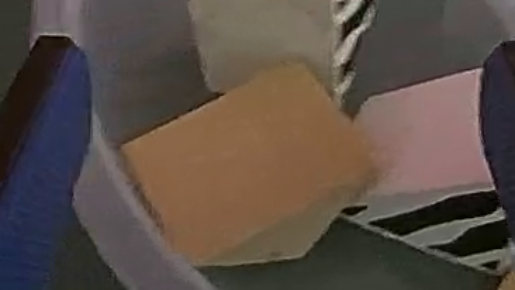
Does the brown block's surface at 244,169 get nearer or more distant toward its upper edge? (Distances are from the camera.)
more distant

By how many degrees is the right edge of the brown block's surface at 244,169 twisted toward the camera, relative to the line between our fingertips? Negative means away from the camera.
5

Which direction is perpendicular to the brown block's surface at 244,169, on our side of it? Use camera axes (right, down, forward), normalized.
[-0.10, -0.47, -0.88]

